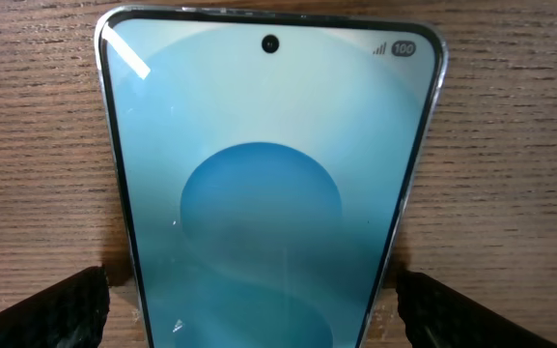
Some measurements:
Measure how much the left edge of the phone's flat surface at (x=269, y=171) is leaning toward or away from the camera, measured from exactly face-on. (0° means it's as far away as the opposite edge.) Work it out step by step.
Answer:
Normal (right, down, forward): (0.07, 0.40, -0.91)
Result: 3° toward the camera.
